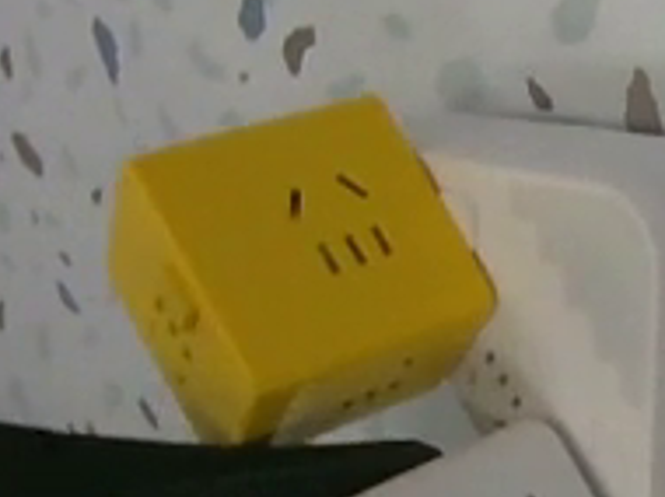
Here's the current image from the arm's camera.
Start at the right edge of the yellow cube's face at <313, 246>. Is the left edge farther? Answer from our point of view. nope
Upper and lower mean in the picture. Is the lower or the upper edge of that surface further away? the upper edge
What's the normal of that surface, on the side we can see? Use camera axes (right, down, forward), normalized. (0.18, -0.37, -0.91)
